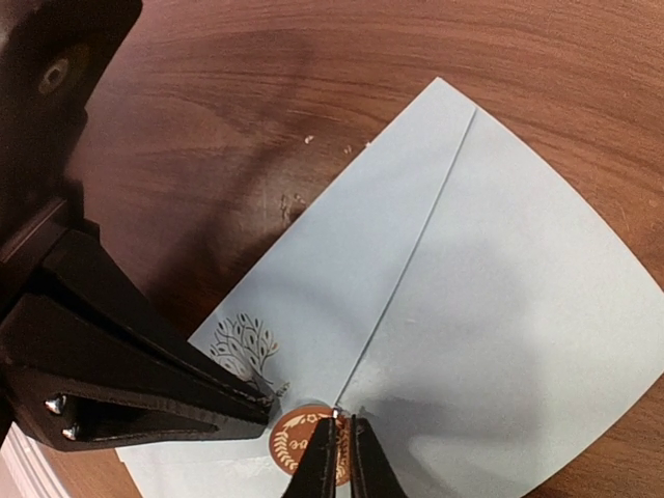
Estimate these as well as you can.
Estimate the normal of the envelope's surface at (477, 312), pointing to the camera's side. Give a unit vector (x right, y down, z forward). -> (-0.40, -0.14, -0.91)
